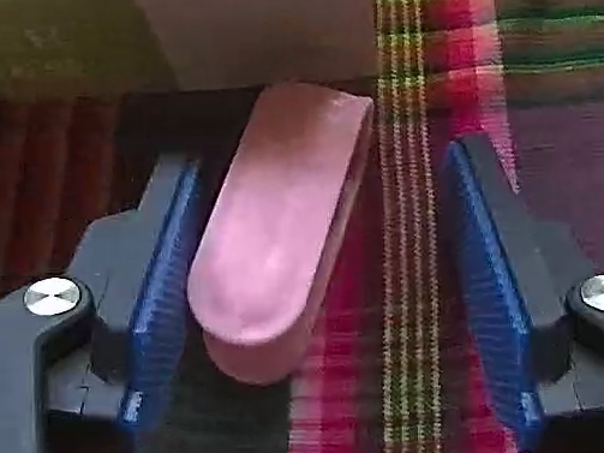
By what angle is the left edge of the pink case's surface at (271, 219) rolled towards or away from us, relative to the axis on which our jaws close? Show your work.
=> Normal (right, down, forward): x=-0.07, y=-0.40, z=-0.91
Line between the fingertips: x=1.00, y=0.01, z=-0.02
Result: 3 degrees away
